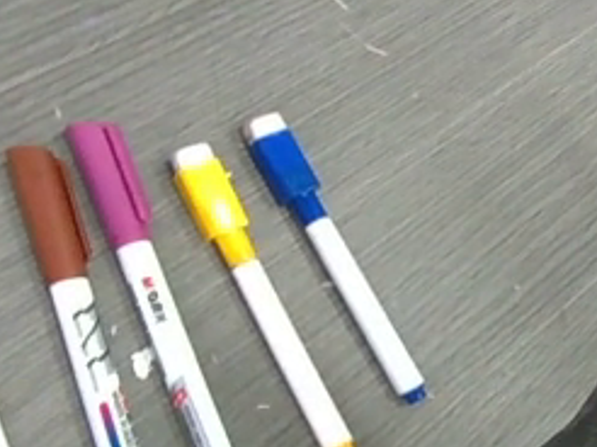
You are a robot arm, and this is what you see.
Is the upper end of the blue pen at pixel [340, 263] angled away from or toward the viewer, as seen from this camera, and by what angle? away by 4 deg
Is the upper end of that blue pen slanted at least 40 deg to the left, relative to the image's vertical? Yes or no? no
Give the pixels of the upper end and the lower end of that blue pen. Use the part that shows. [257, 118] and [419, 401]
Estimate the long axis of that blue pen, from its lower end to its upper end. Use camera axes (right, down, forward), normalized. x=-0.46, y=-0.88, z=0.11
